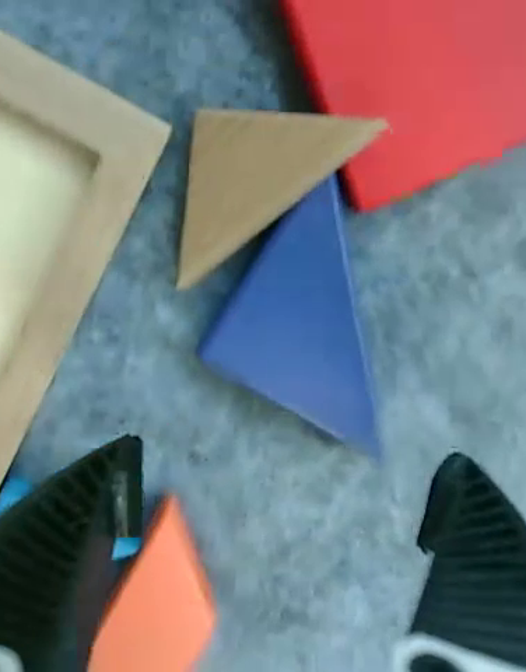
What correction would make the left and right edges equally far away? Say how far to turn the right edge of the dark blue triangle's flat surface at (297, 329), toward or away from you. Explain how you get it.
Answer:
Normal (right, down, forward): x=0.08, y=0.29, z=-0.95
Result: Turn it toward me by 8°.
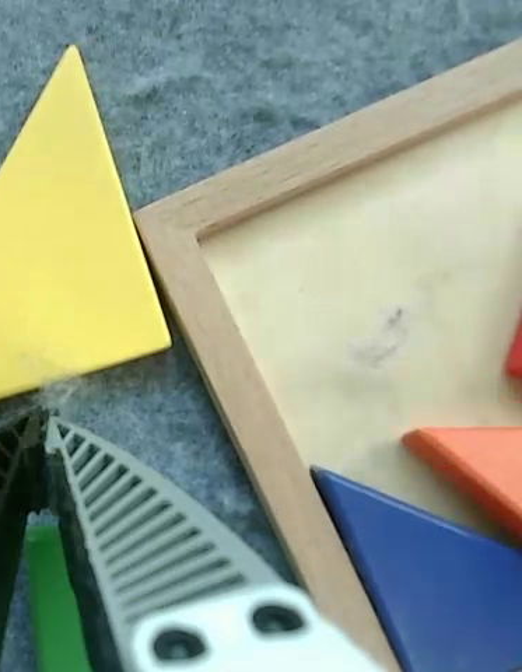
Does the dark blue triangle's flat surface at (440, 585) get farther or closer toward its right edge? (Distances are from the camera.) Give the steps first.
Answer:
Normal (right, down, forward): x=0.24, y=-0.10, z=-0.97
Result: Farther.
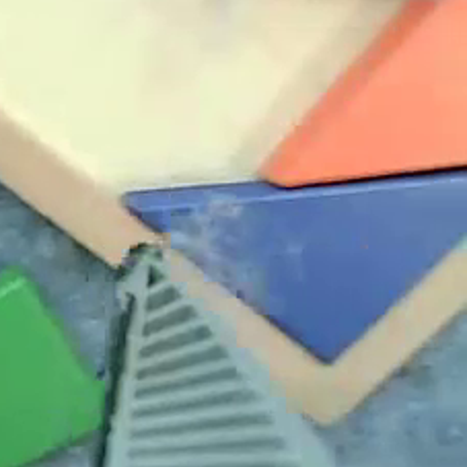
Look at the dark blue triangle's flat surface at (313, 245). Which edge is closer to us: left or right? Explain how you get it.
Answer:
Normal (right, down, forward): x=0.28, y=0.30, z=-0.91
Result: Left.
